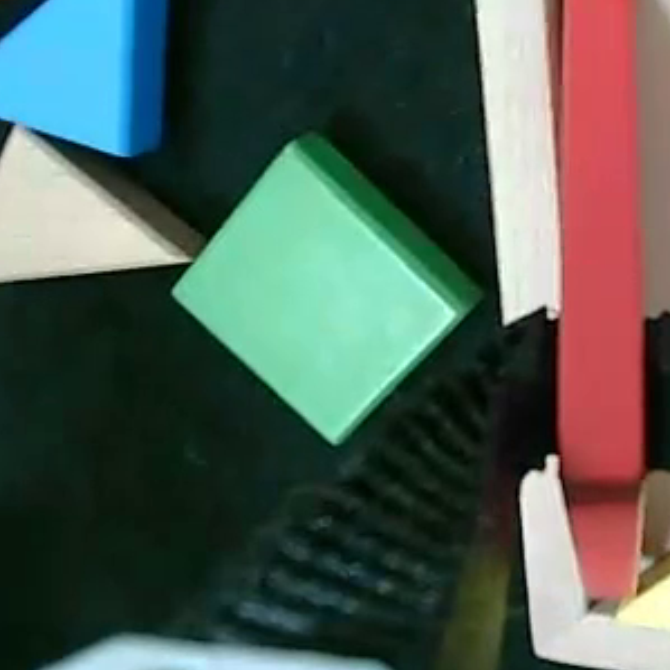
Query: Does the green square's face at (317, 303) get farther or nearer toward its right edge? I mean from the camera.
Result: Nearer
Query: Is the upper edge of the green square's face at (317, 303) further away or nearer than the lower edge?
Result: Nearer
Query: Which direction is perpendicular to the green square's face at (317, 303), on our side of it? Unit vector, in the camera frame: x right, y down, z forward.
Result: (-0.47, 0.37, -0.80)
